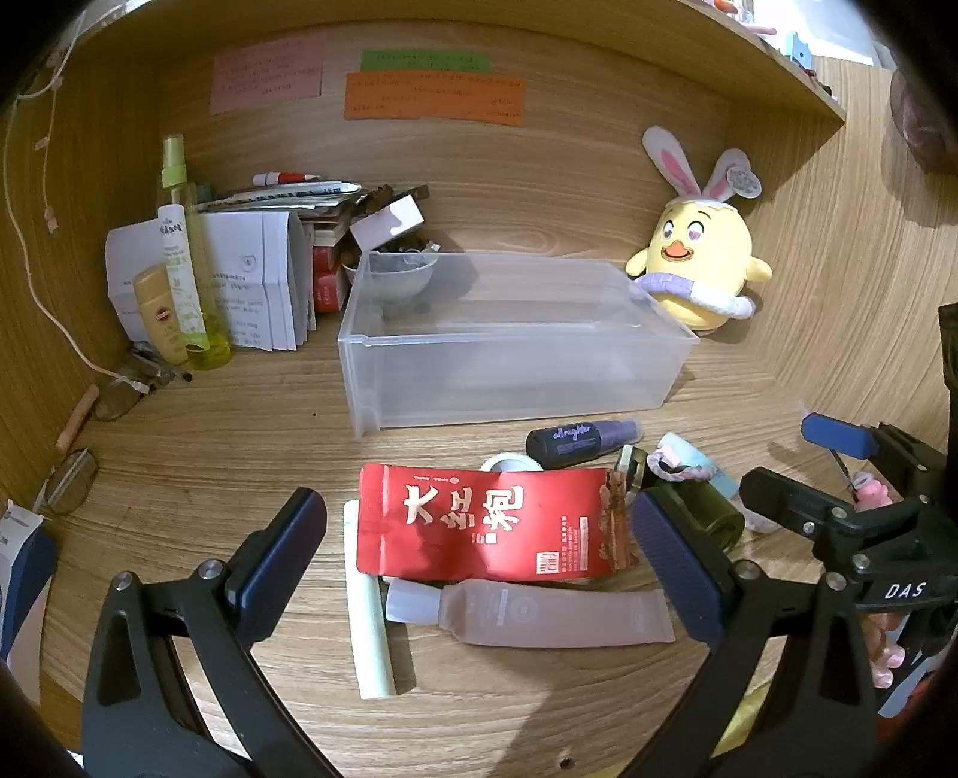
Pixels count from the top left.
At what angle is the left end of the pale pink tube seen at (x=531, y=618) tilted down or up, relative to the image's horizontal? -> up by 5°
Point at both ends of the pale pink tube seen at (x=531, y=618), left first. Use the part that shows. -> (x=387, y=594) and (x=675, y=618)
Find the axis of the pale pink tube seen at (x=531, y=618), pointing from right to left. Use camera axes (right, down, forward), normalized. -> (-0.98, -0.22, -0.05)
